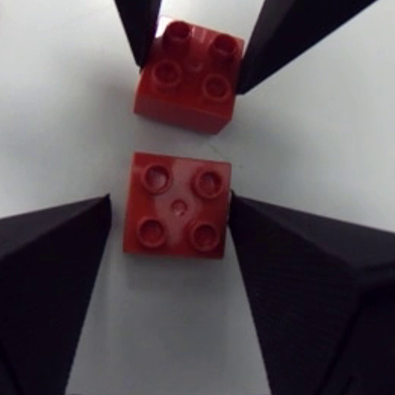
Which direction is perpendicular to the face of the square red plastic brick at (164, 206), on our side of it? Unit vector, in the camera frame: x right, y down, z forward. (0.20, 0.00, -0.98)
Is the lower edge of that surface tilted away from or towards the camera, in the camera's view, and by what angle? 2° away
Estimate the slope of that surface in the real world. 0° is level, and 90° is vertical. 2°
